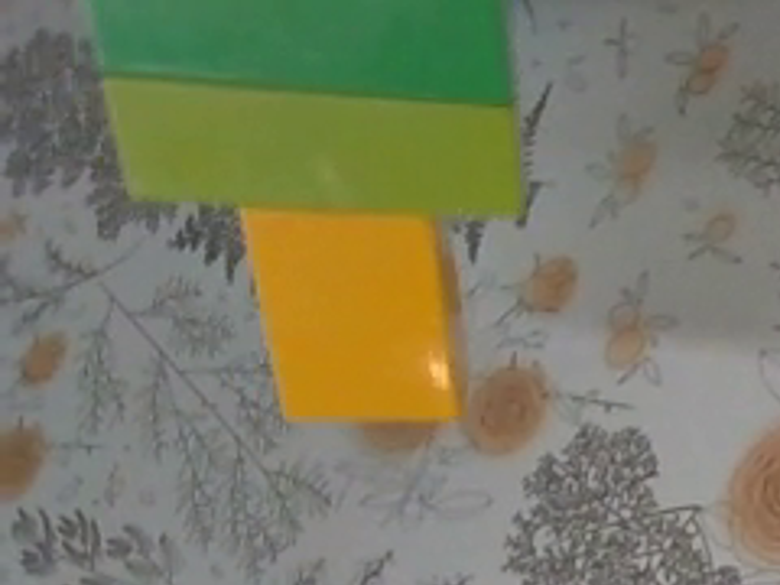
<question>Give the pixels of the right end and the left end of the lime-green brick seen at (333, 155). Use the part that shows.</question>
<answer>(522, 168) and (116, 137)</answer>
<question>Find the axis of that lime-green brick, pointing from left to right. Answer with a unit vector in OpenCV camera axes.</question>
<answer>(1.00, -0.04, -0.06)</answer>
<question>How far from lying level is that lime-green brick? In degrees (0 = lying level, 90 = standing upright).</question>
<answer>39 degrees</answer>
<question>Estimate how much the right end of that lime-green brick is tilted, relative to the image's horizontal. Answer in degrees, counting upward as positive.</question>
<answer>-4</answer>
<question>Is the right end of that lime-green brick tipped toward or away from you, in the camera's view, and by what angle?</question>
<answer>5 degrees toward</answer>
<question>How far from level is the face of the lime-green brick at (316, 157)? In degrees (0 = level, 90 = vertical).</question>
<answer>57 degrees</answer>
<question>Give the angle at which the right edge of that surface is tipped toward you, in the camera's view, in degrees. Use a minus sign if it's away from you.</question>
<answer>5</answer>
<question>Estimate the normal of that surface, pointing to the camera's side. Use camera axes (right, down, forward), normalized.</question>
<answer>(-0.06, 0.13, -0.99)</answer>
